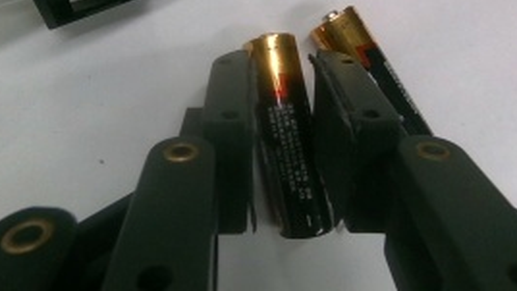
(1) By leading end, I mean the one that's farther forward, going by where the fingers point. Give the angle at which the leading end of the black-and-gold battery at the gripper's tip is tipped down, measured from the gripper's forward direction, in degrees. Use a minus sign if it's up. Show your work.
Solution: Ends: upper x=270, y=34; lower x=301, y=238
Axis, lower to upper (right, down, forward): x=-0.14, y=-0.99, z=0.00
Fingers: x=-0.04, y=-0.49, z=0.87
Result: -61
